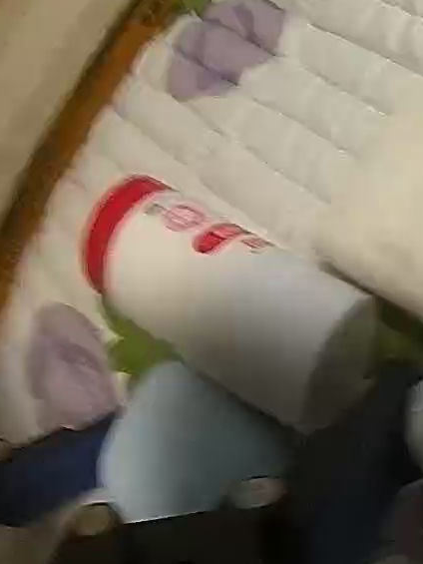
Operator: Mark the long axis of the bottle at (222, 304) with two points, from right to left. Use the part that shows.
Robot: (363, 383) and (90, 214)
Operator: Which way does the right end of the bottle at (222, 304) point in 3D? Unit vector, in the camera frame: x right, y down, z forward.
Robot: [0.75, 0.41, -0.52]
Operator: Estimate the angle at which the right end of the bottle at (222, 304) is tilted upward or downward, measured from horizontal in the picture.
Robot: 32° down
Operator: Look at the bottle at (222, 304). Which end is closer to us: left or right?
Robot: right
